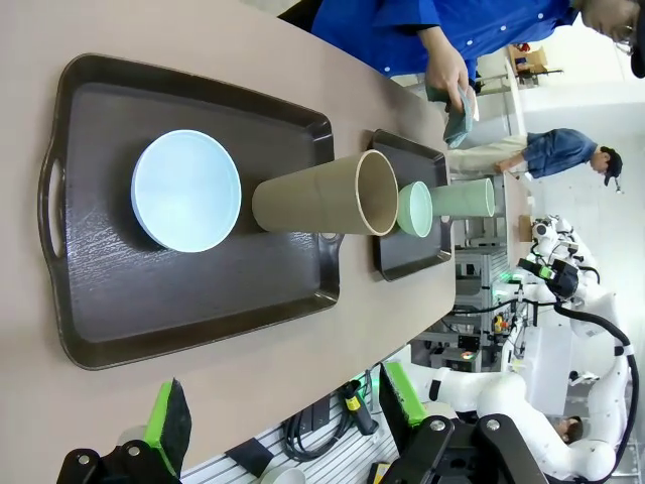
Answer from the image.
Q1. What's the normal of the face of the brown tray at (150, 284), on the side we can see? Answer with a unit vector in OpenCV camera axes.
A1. x=0.78, y=-0.03, z=-0.63

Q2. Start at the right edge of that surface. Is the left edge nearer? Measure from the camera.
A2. Yes

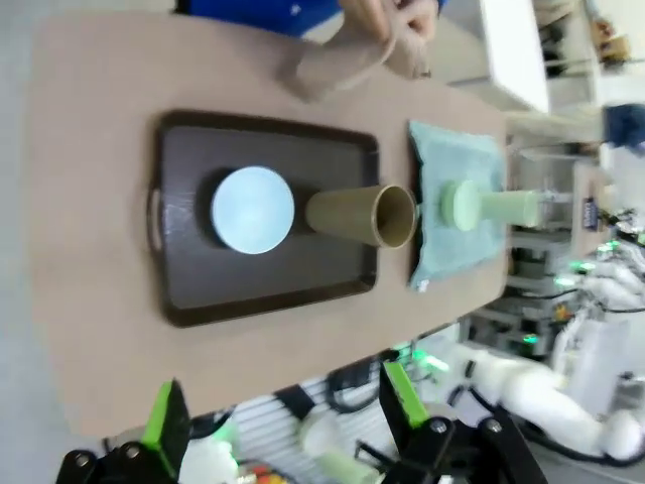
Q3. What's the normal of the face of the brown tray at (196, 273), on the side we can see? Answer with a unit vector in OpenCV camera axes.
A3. x=0.61, y=0.10, z=-0.79

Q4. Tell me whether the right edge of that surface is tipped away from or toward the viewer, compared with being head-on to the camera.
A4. Away

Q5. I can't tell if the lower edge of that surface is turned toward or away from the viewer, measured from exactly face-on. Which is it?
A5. Away

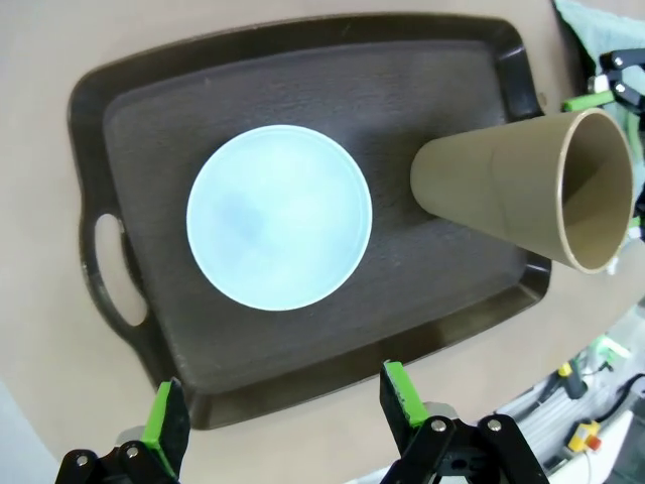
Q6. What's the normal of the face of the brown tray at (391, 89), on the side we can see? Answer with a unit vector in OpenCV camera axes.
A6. x=0.26, y=0.19, z=-0.95

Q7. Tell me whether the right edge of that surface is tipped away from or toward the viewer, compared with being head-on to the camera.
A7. Away

